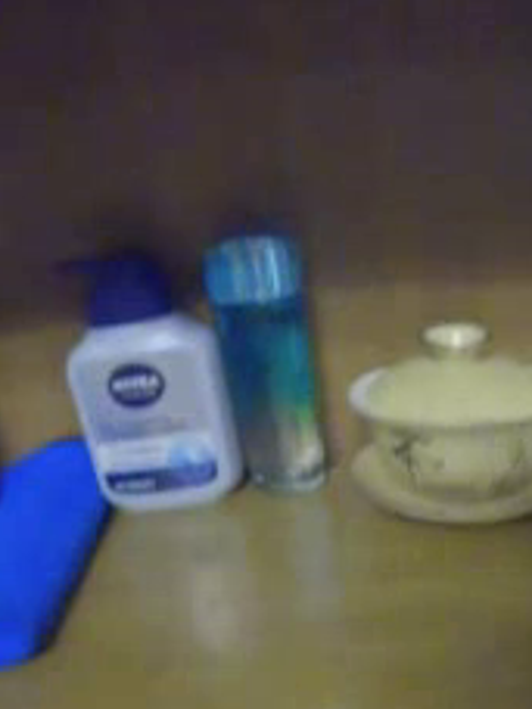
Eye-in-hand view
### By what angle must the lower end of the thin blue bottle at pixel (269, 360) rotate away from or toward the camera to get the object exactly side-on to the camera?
Turn it toward the camera by 26°

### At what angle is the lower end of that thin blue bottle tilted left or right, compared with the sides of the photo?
Right by 10°

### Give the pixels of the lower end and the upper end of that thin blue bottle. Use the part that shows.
(292, 492) and (247, 232)

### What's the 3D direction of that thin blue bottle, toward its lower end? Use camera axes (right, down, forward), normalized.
x=0.14, y=0.90, z=0.42

